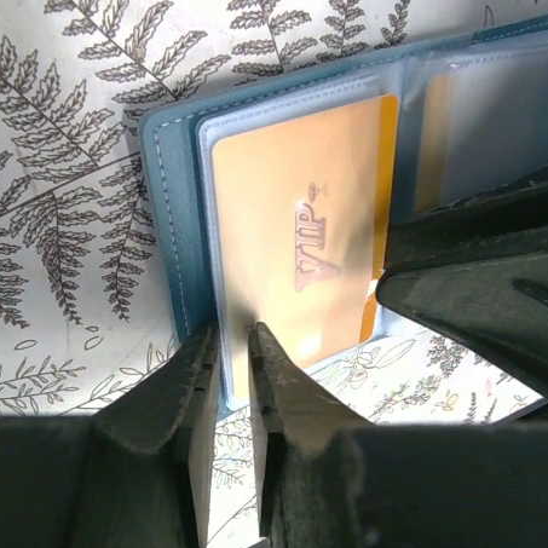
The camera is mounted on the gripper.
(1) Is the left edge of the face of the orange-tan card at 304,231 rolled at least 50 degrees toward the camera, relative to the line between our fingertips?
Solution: no
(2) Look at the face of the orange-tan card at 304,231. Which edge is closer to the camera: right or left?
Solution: left
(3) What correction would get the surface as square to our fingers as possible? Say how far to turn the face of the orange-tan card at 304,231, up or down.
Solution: turn it 19 degrees down
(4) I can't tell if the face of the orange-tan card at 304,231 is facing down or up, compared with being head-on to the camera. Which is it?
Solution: down
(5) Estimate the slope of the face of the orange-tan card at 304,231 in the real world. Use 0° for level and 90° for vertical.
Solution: 2 degrees
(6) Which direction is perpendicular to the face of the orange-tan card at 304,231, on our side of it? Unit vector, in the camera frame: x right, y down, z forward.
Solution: x=0.50, y=0.47, z=-0.72
